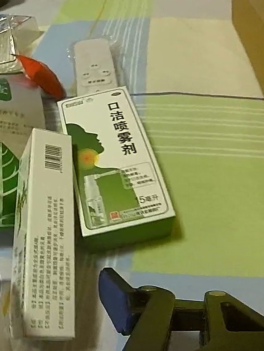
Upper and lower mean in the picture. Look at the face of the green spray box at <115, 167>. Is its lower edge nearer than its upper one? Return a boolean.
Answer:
True
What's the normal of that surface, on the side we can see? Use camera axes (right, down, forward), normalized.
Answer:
x=-0.02, y=-0.54, z=-0.84
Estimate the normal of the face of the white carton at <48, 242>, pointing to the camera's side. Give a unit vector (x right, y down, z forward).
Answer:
x=0.44, y=-0.52, z=-0.73
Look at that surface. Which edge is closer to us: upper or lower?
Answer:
The lower edge
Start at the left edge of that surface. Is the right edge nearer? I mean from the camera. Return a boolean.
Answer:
False
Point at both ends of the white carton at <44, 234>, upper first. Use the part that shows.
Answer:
<49, 129> and <39, 339>
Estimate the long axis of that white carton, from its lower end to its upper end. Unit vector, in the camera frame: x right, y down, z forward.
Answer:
x=-0.10, y=-0.85, z=0.52
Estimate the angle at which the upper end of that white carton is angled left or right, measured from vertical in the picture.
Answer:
3° right
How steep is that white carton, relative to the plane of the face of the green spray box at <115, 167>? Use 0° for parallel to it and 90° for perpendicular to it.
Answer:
1°
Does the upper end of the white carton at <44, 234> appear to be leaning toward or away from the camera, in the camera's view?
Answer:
Away from the camera
